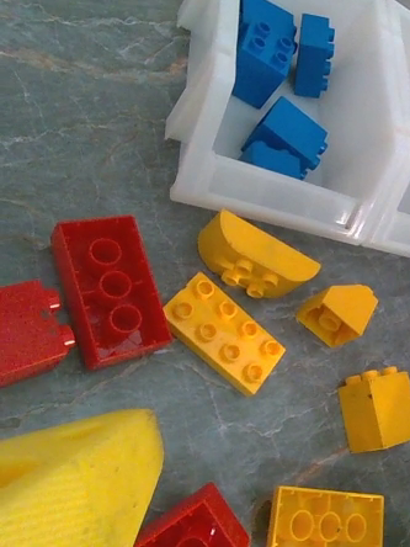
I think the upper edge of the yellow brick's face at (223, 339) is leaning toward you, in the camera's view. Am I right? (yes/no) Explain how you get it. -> Normal (right, down, forward): x=0.36, y=-0.34, z=-0.87
Result: No.
